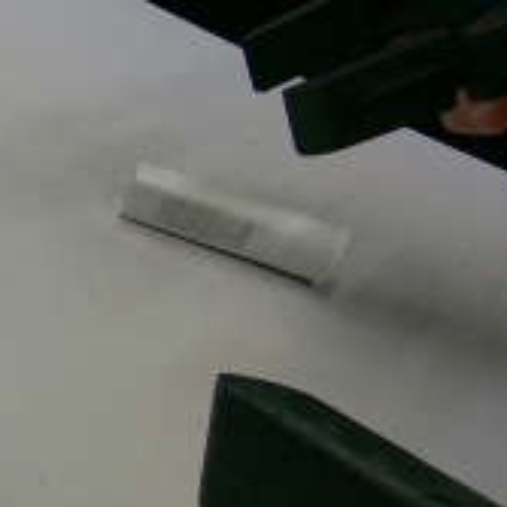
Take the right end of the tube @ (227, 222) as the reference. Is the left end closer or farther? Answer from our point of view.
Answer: Closer
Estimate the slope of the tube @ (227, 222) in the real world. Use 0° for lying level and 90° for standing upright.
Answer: 2 deg
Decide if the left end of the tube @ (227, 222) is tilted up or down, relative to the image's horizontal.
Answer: Up
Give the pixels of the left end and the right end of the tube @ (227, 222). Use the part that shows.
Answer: (125, 187) and (338, 261)
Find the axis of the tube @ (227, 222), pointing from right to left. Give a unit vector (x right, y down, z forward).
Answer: x=-0.90, y=-0.38, z=-0.23
